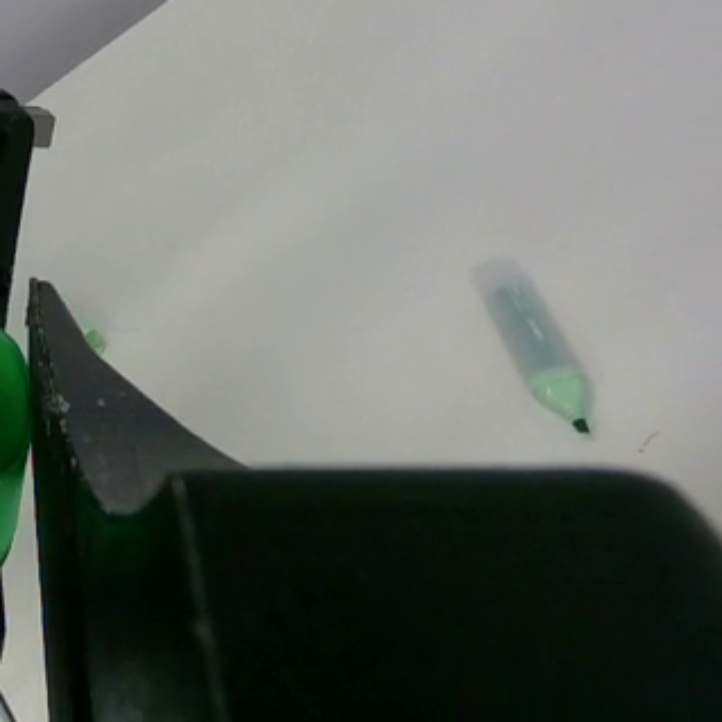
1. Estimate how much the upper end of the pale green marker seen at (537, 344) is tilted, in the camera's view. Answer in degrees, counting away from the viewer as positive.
37
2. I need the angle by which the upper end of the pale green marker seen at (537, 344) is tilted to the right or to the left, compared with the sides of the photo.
To the left by 28°.
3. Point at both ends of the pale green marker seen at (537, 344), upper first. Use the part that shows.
(491, 260) and (585, 434)
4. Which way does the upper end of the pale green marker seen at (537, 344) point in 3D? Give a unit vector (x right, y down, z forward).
[-0.21, -0.75, 0.62]
